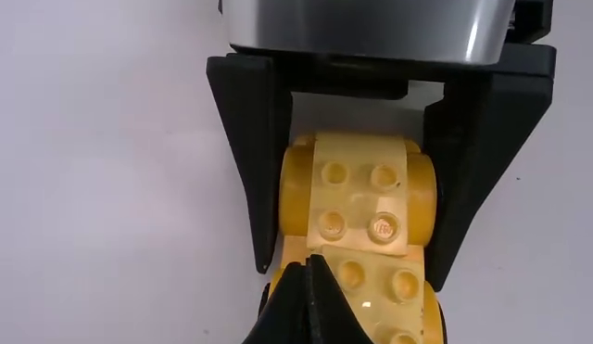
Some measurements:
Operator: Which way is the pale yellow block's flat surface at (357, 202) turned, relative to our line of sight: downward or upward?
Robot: upward
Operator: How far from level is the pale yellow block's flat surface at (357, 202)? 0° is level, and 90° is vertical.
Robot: 8 degrees
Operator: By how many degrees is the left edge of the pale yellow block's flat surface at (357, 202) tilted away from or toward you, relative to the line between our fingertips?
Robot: 0 degrees
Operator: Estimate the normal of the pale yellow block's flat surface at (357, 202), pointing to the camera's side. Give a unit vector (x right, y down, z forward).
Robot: (-0.03, -0.23, -0.97)
